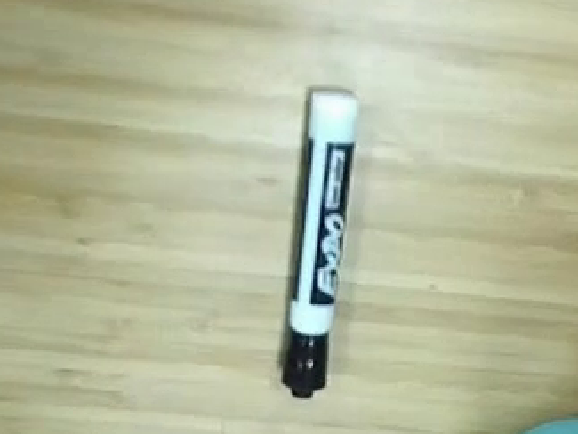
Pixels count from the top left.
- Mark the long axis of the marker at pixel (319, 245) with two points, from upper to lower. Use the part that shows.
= (336, 90) and (301, 397)
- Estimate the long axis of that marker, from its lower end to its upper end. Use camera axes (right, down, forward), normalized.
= x=0.10, y=-0.96, z=-0.26
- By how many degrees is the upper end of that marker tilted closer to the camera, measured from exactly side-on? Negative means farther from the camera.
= 16
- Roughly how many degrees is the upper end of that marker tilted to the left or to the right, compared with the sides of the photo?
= 7 degrees right
